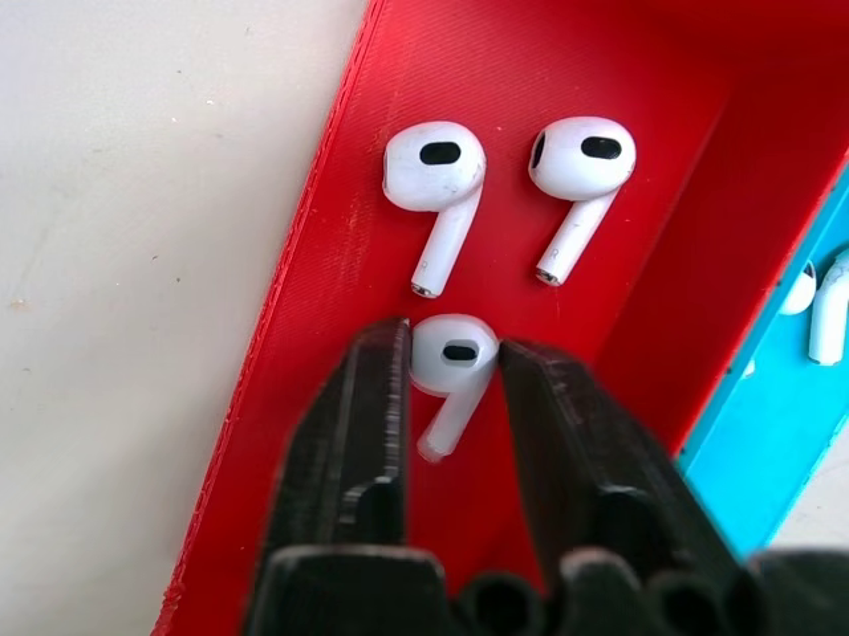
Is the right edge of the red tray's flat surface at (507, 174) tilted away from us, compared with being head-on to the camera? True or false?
True.
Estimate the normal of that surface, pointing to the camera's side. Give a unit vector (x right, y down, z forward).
x=0.16, y=0.31, z=-0.94
